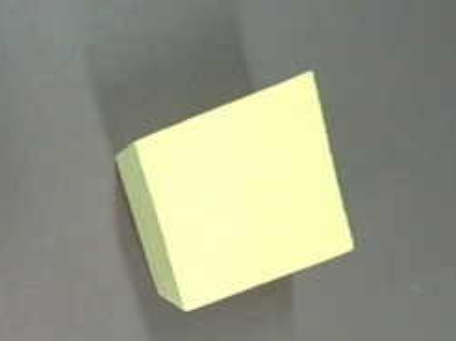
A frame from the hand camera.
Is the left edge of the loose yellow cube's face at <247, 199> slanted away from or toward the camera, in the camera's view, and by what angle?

Toward the camera by 15°

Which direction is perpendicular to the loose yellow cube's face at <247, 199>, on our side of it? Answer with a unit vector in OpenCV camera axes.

x=0.24, y=-0.06, z=-0.97

